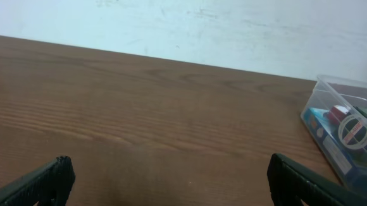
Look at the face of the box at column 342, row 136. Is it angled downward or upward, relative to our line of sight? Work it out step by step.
Normal (right, down, forward): x=-0.98, y=-0.19, z=-0.03
Result: up
